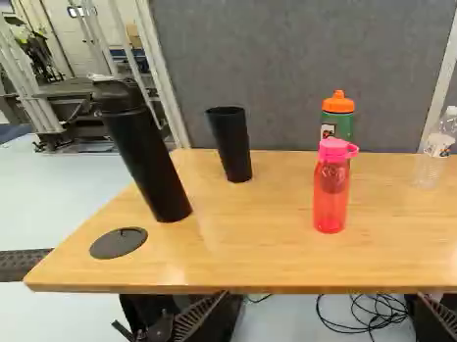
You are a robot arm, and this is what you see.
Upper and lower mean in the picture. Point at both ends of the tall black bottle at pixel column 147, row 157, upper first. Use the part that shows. column 107, row 79 and column 179, row 219
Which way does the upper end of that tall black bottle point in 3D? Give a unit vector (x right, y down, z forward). x=-0.22, y=-0.89, z=-0.40
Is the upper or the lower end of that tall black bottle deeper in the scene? the lower end
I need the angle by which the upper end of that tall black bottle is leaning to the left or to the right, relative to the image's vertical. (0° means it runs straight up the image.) 27 degrees to the left
